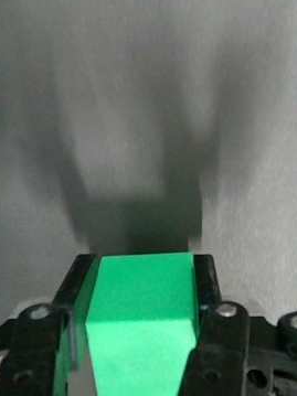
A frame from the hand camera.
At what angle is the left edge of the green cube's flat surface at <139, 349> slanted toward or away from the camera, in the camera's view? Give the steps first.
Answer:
Normal (right, down, forward): [-0.08, 0.42, -0.90]
Result: 7 degrees away from the camera.
